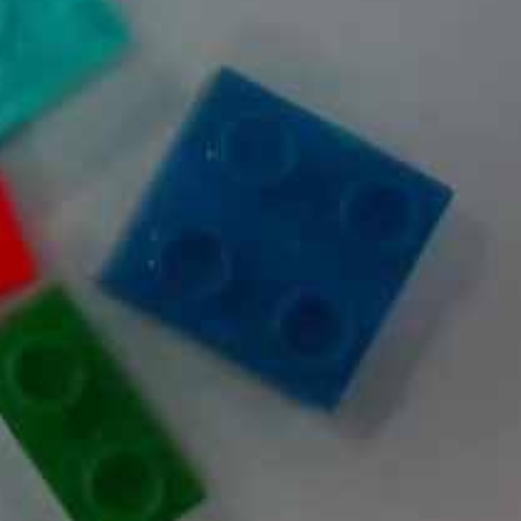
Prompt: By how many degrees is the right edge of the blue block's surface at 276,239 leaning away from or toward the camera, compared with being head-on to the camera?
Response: 15° away from the camera

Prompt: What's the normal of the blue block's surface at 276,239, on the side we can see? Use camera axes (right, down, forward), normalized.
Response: x=0.26, y=-0.01, z=-0.97

